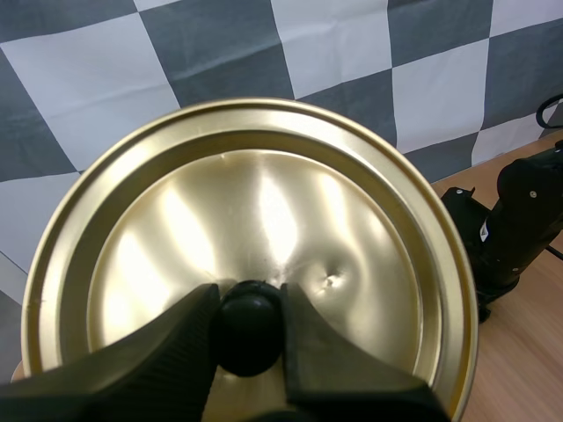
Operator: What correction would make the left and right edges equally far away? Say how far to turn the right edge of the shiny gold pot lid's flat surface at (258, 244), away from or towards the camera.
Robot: Turn it 4° away from the camera
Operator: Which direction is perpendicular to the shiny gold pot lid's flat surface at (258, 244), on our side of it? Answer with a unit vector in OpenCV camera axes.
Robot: [-0.01, -0.13, -0.99]
